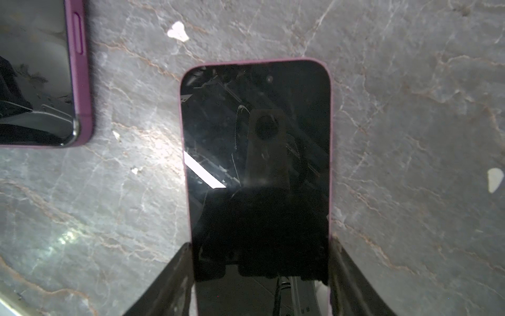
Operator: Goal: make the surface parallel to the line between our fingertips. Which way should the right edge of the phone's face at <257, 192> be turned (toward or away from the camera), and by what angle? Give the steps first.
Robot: Normal (right, down, forward): (-0.05, 0.14, -0.99)
Line between the fingertips: (1.00, 0.00, -0.03)
Result: Turn it away from the camera by 1°
